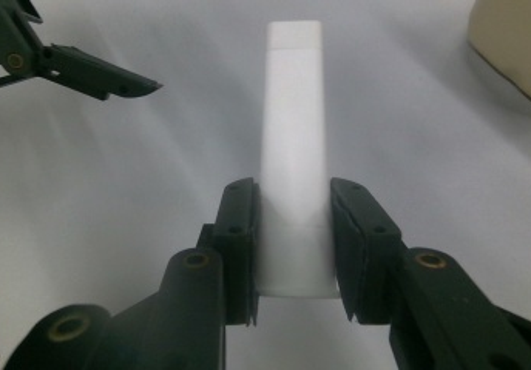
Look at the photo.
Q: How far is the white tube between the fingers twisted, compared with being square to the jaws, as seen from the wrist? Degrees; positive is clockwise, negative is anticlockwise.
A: 1
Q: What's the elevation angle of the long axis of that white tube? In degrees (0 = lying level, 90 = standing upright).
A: 9 degrees
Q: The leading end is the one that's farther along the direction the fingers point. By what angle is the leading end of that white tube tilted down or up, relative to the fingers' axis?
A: Up by 59 degrees
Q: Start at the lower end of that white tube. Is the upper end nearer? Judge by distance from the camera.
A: No
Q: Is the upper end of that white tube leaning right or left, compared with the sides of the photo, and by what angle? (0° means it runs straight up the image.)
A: 0 degrees
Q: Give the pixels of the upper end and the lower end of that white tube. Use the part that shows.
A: (293, 21) and (293, 296)
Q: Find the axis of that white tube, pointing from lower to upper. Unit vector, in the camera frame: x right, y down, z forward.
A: x=0.02, y=-0.98, z=0.22
